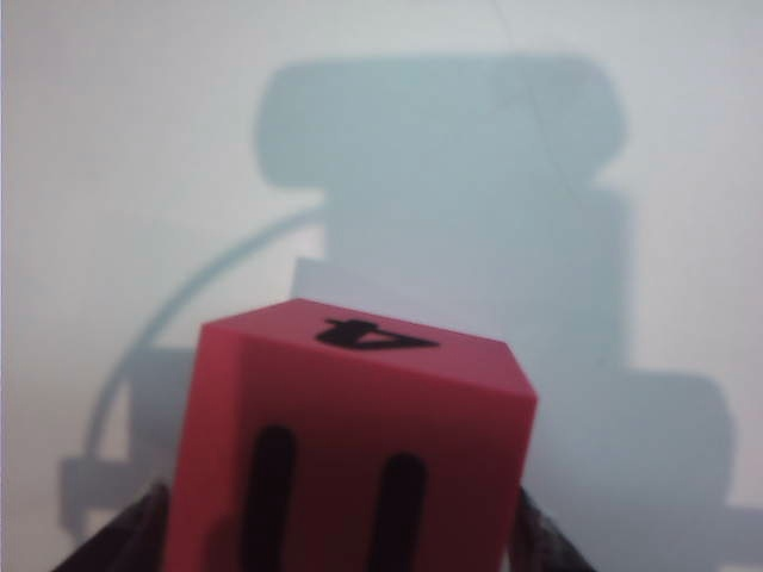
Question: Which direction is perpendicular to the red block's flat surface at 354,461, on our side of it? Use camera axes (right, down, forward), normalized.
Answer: [-0.12, 0.03, -0.99]

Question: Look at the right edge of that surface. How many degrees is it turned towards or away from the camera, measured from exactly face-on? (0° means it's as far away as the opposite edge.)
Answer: Towards the camera by 10°.

